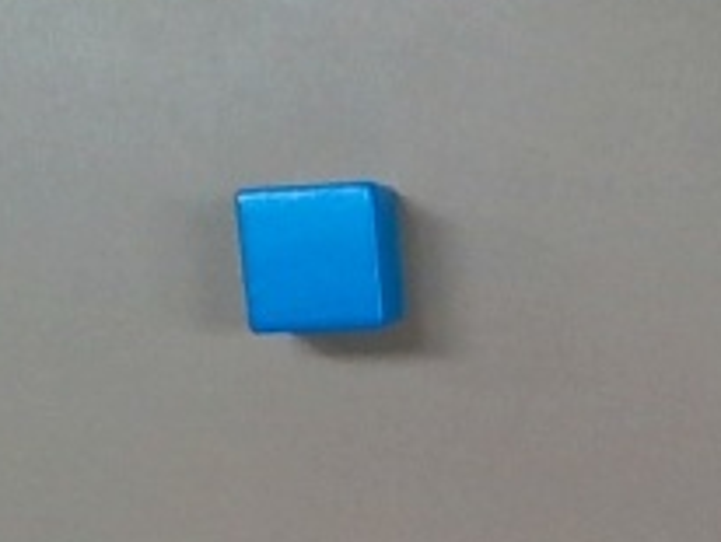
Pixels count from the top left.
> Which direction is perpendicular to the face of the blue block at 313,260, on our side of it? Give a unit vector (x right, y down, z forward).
[-0.17, 0.06, -0.98]
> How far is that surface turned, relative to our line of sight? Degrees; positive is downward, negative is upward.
3
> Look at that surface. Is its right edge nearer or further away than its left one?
nearer
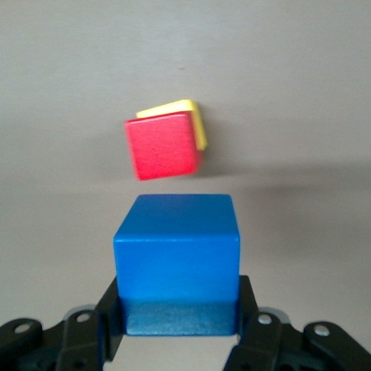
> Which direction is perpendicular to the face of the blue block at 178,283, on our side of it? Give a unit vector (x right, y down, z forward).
[-0.09, 0.20, -0.98]
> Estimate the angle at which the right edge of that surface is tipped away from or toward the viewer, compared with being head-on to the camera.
toward the viewer by 7°
